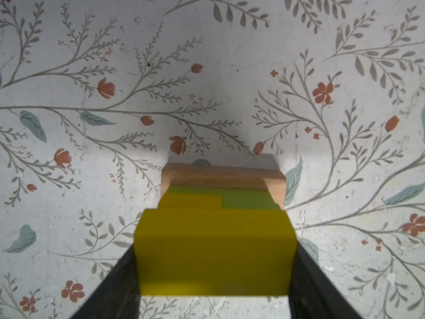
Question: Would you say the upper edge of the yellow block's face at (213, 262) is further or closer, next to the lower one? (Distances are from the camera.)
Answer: closer

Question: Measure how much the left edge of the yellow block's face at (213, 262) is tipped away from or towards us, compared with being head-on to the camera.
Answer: 0 degrees

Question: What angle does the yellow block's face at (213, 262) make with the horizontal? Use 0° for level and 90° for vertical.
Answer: 5 degrees

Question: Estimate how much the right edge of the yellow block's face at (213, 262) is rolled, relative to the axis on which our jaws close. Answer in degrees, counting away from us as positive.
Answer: -1

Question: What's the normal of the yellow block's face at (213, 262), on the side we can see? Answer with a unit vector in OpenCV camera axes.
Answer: (-0.01, 0.36, -0.93)

